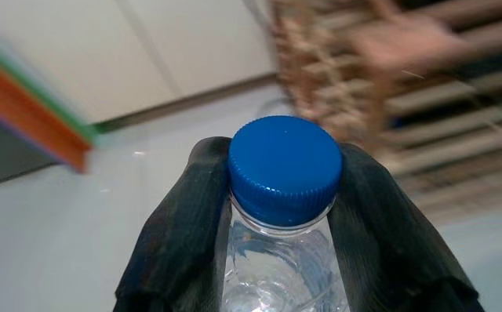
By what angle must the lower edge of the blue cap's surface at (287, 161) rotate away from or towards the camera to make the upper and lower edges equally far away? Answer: Turn it 43 degrees away from the camera
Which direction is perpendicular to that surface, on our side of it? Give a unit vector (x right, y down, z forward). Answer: [-0.01, -0.69, -0.72]
